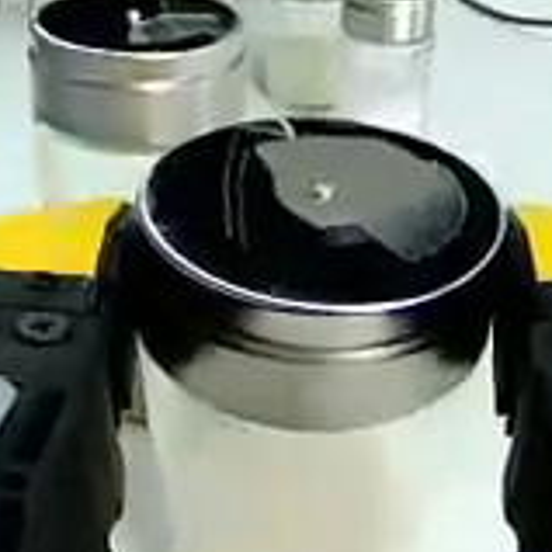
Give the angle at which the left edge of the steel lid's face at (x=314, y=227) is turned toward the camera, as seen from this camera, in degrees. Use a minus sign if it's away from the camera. 5
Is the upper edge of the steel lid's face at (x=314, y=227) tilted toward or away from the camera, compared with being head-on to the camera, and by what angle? Away by 51°
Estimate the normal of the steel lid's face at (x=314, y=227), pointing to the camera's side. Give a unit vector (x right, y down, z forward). (0.03, -0.74, -0.68)
